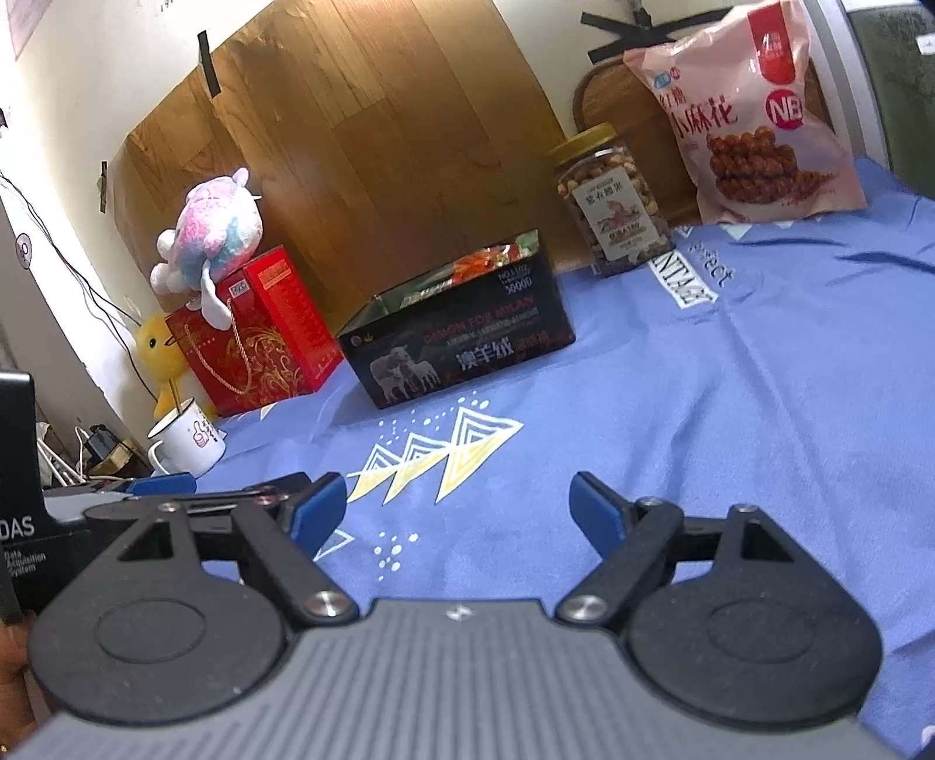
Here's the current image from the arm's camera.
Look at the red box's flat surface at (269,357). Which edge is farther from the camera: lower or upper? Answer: The lower edge.
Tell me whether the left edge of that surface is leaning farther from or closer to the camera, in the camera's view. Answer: Farther from the camera.
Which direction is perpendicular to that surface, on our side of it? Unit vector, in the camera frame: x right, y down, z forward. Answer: (-0.14, 0.50, -0.85)
